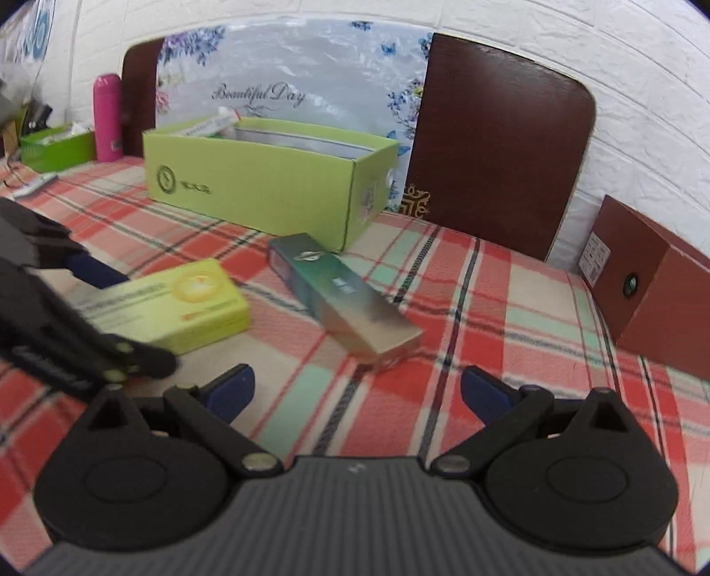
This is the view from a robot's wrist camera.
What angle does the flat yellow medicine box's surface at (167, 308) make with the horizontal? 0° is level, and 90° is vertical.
2 degrees.

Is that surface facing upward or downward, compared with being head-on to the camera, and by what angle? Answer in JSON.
{"direction": "up", "degrees": 50}

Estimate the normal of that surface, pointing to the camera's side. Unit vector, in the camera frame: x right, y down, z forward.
x=0.16, y=-0.79, z=-0.60

